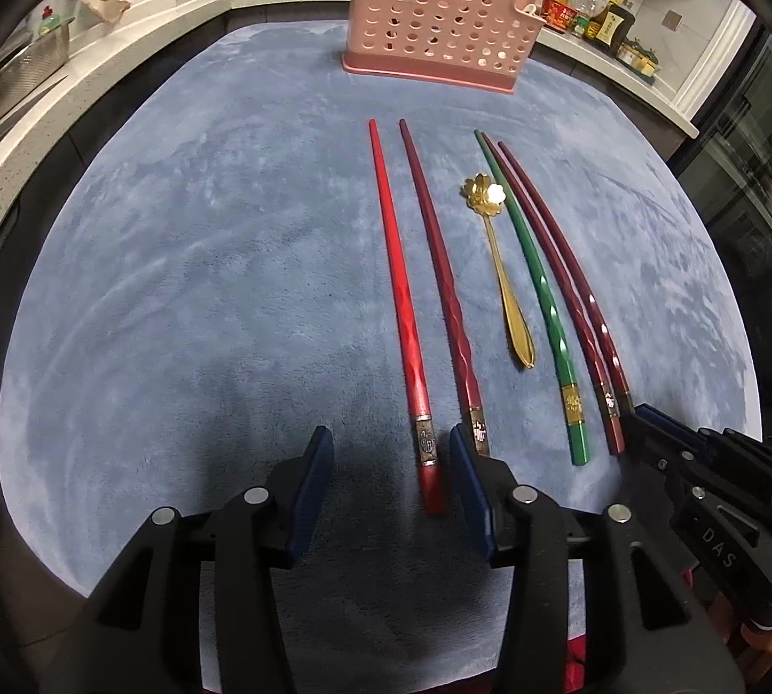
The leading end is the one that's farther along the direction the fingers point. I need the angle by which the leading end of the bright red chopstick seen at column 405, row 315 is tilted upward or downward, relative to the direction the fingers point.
55 degrees up

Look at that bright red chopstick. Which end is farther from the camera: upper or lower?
upper

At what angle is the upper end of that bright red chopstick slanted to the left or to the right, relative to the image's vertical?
9 degrees left

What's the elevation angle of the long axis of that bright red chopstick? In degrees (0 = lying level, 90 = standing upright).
0 degrees

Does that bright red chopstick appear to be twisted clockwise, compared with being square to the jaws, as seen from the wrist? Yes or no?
no

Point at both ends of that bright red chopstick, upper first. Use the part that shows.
column 370, row 119 and column 435, row 514

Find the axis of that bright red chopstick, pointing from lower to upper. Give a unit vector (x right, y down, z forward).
x=-0.12, y=-0.94, z=0.33

